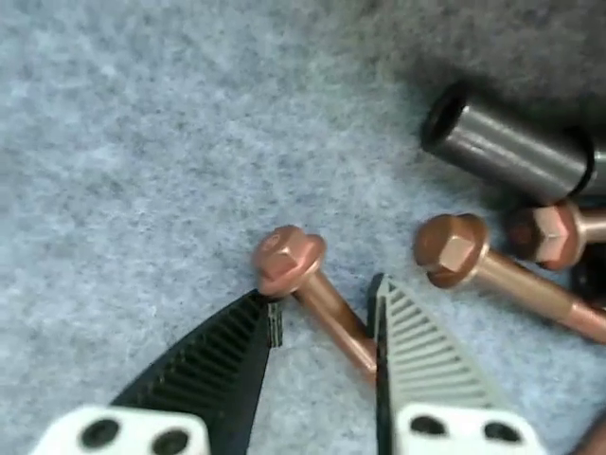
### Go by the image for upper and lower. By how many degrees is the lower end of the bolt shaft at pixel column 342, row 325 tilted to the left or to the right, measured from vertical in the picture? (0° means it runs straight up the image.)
36° right.

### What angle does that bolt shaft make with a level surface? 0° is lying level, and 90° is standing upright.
4°.

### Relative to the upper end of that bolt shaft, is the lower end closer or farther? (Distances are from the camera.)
Farther.

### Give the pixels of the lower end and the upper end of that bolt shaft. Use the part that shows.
column 380, row 378 and column 306, row 277

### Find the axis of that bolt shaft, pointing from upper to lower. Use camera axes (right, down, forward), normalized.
(0.56, 0.79, 0.24)

